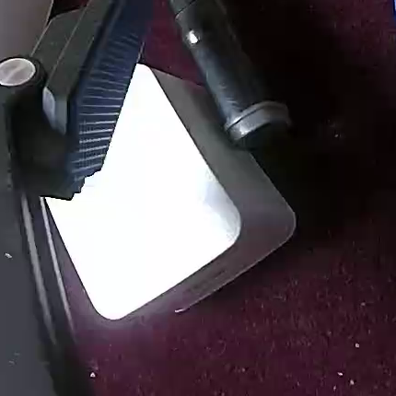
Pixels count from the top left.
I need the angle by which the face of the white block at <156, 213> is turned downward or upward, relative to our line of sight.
1 degree up
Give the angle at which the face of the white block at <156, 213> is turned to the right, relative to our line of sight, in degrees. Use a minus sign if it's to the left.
-39
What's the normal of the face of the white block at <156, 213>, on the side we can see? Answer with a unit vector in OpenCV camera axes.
(-0.57, -0.02, -0.82)
